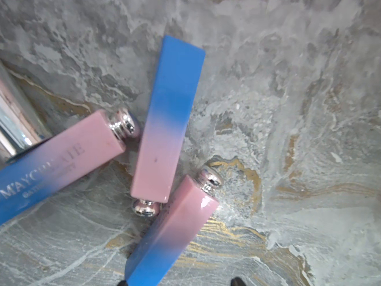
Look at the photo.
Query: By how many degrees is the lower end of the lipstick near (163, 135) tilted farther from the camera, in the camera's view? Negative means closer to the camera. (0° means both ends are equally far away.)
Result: 6
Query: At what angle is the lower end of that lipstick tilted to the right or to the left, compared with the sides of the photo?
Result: left by 13 deg
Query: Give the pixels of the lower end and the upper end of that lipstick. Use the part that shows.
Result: (143, 216) and (185, 41)
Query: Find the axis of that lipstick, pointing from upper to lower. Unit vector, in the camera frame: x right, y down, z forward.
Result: (-0.28, 0.96, 0.09)
